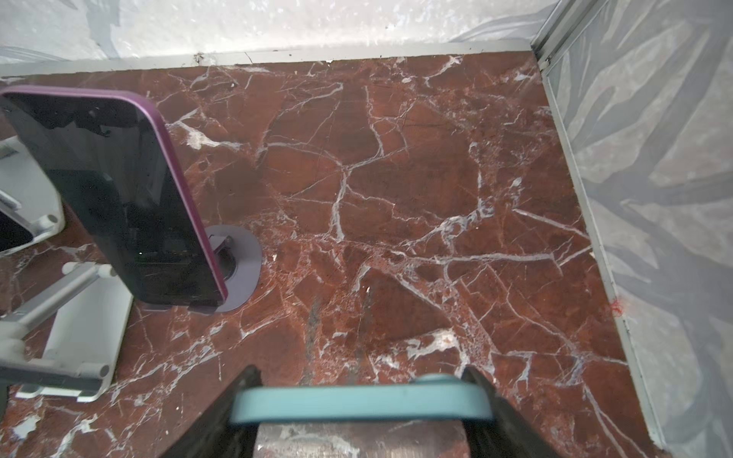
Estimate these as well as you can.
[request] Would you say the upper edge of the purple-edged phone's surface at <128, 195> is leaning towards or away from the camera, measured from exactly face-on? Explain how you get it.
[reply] Normal (right, down, forward): [0.03, 0.63, -0.78]
Result: Towards
